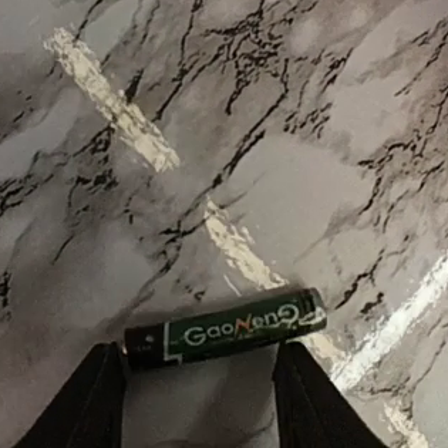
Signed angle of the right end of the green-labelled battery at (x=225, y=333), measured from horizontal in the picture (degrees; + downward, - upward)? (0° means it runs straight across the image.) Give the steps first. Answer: Ends: right (x=323, y=306); left (x=126, y=354)
Result: -14
